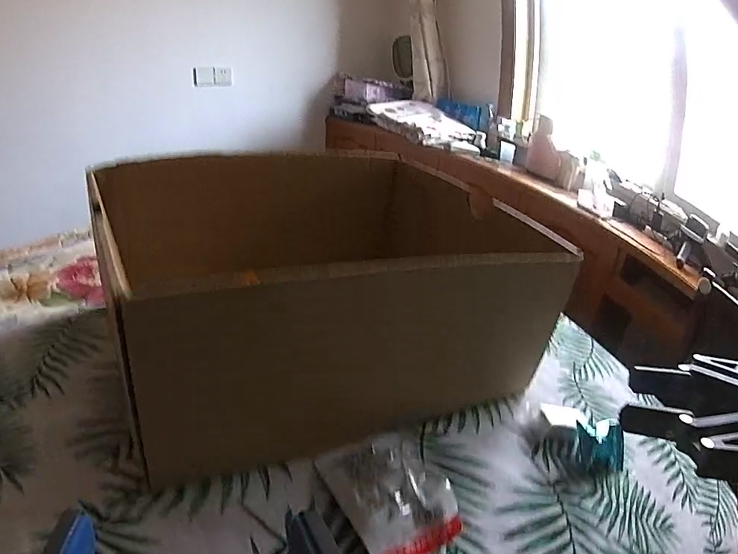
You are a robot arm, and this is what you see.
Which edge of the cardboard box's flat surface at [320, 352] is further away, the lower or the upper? the lower edge
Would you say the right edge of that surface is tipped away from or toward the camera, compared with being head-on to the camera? away from the camera
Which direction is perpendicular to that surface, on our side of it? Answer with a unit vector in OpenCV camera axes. [0.53, 0.49, -0.70]
